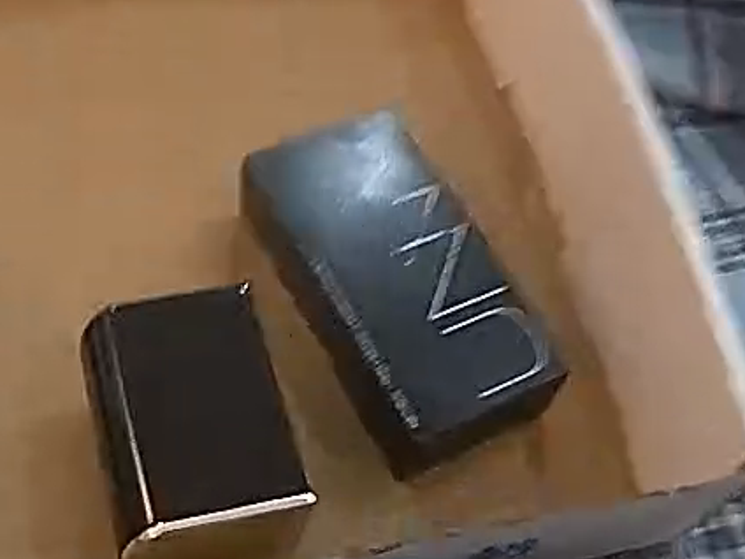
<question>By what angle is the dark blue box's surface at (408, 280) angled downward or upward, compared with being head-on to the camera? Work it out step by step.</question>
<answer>Normal (right, down, forward): x=0.13, y=-0.54, z=-0.83
Result: up by 33°</answer>
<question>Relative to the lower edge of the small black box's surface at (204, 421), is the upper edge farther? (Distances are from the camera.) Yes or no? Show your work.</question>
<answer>Normal (right, down, forward): x=0.11, y=-0.55, z=-0.83
Result: yes</answer>
